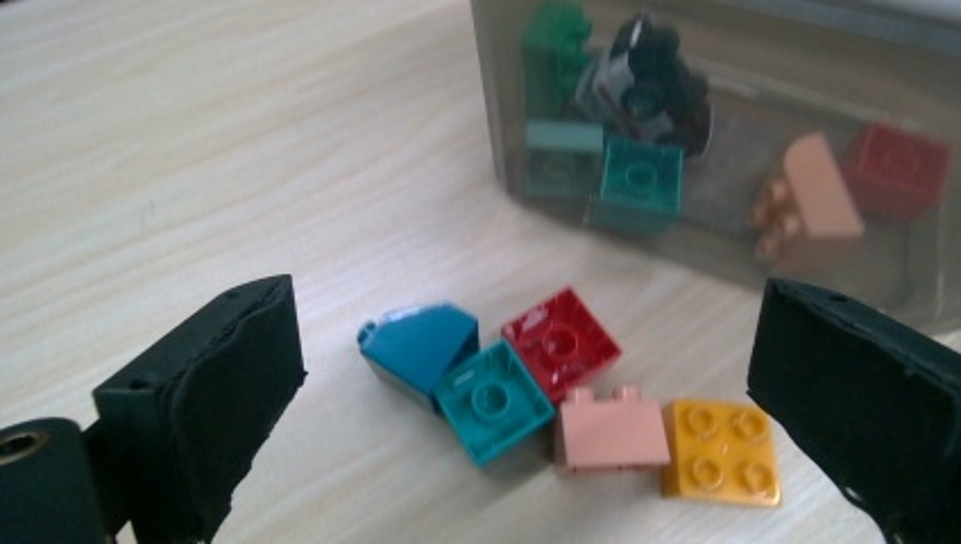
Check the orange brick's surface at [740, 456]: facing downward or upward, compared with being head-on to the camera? up
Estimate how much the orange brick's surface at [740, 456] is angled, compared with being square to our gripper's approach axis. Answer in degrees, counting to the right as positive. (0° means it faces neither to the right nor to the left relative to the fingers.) -1
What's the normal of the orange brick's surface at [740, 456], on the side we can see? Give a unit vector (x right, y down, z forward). [-0.01, -0.46, -0.89]
